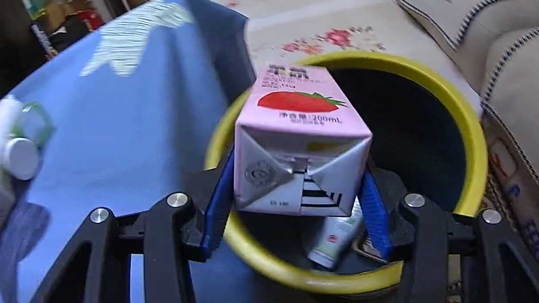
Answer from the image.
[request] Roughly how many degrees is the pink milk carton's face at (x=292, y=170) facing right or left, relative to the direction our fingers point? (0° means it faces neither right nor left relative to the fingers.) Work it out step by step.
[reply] Normal (right, down, forward): [-0.05, 0.39, -0.92]
Fingers: [0.08, -0.49, 0.87]
Result: Right by 2 degrees.
